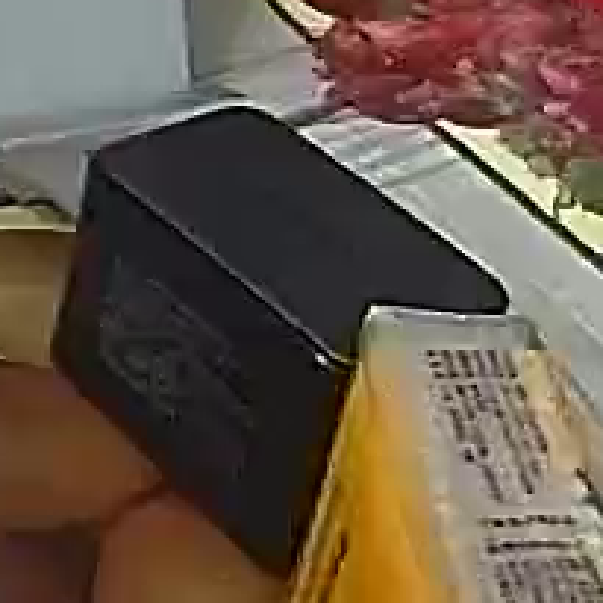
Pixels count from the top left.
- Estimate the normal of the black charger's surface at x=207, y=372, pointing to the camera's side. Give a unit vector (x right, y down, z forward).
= (-0.68, 0.23, -0.70)
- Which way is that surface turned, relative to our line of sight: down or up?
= Down.
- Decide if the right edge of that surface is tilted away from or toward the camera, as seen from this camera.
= Toward.
